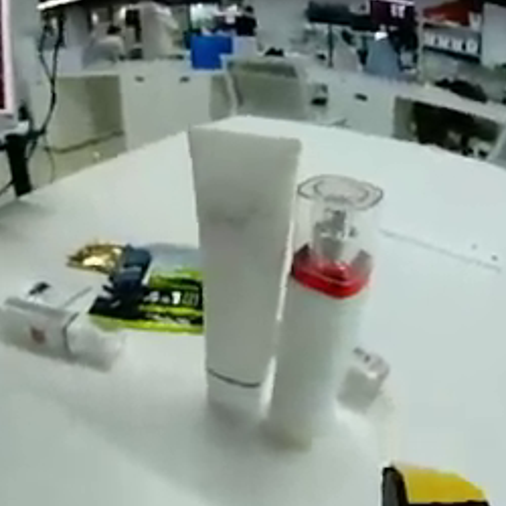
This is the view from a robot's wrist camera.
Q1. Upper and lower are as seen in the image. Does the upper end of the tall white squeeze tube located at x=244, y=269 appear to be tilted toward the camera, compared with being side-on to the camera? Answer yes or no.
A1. yes

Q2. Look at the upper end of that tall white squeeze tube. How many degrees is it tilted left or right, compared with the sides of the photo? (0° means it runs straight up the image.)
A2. 0°

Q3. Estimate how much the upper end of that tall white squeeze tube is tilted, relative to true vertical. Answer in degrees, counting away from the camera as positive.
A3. 4

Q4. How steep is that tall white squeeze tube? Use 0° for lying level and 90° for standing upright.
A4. 85°

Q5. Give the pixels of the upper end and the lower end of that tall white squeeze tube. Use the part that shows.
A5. x=241, y=125 and x=238, y=413

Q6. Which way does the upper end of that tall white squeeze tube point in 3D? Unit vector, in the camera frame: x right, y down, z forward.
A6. [0.01, -0.91, -0.41]

